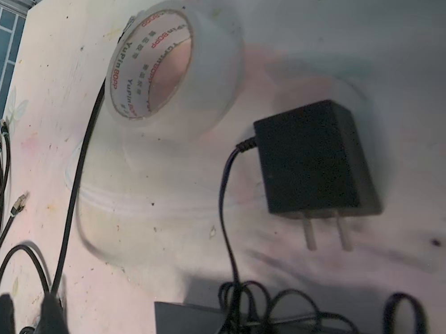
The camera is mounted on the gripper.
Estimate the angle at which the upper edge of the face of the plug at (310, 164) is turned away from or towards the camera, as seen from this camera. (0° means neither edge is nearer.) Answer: 11° away.
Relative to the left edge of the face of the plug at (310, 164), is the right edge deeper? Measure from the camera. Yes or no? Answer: No.
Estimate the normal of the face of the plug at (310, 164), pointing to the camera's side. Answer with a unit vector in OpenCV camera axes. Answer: x=-0.50, y=-0.18, z=-0.85
